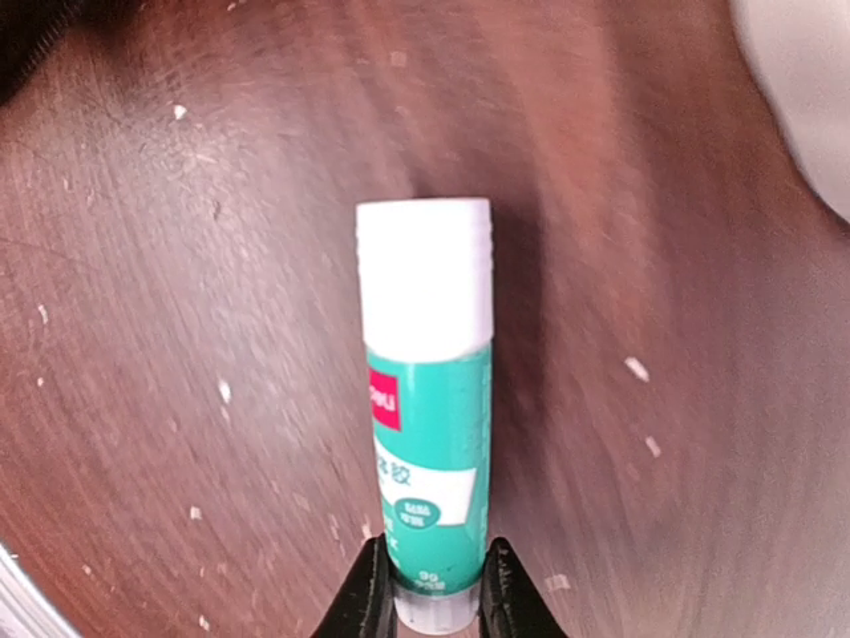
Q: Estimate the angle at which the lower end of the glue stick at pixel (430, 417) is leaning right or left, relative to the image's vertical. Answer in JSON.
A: {"direction": "right", "degrees": 2}
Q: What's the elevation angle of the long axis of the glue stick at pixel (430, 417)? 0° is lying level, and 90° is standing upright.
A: 4°
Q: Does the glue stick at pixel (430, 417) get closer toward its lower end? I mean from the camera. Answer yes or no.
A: no
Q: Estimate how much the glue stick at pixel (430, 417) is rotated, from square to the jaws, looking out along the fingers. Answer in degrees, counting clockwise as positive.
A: -1
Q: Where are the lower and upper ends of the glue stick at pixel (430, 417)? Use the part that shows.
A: (439, 634) and (422, 199)
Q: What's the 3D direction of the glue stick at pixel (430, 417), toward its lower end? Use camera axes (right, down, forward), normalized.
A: x=0.04, y=0.97, z=0.22
